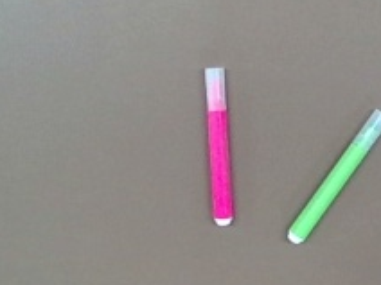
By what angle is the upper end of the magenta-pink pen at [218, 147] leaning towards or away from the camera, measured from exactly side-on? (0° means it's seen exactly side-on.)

2° towards.

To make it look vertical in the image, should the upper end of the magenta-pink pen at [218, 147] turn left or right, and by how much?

Turn it 4° right.

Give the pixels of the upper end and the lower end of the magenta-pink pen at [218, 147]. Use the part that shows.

[213, 68] and [223, 225]

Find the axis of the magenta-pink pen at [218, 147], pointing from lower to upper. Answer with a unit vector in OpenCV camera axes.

x=-0.06, y=-1.00, z=-0.03

